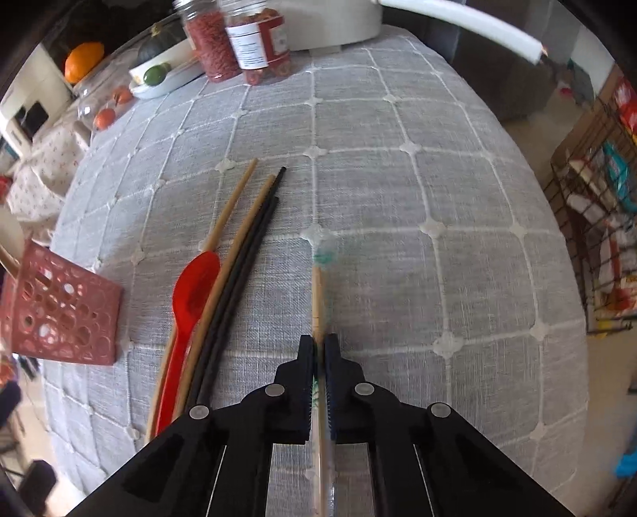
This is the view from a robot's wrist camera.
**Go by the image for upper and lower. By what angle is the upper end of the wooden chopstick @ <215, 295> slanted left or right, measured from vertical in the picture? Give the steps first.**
Ends: upper <273, 175>; lower <175, 420>
Result: 22° right.

